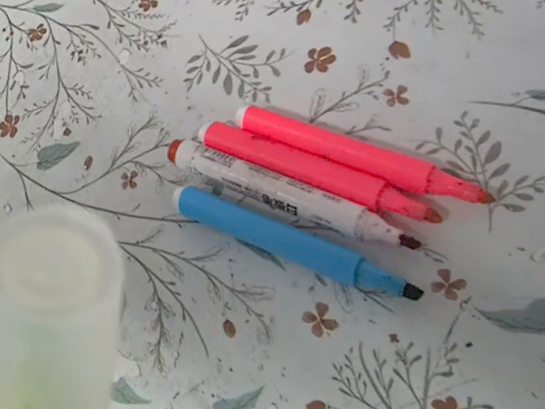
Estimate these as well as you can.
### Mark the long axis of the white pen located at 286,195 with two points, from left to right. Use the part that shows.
169,150 and 421,246

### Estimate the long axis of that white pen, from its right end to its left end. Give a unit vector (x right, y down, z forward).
(-0.88, -0.32, 0.36)

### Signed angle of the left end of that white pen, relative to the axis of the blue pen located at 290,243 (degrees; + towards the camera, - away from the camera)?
0

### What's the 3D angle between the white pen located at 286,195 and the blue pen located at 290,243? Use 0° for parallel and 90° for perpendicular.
1 deg

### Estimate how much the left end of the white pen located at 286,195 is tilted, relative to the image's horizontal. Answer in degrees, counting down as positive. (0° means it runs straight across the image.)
-21

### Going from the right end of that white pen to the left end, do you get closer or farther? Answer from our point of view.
farther

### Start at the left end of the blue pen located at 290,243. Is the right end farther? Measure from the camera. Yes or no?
no

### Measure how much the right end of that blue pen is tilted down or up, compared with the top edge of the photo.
down by 22 deg

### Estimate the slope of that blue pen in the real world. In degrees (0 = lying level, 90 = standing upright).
0 deg

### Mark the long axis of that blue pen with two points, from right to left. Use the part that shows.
421,297 and 175,196

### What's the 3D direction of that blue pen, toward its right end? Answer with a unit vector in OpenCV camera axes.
(0.88, 0.31, -0.36)

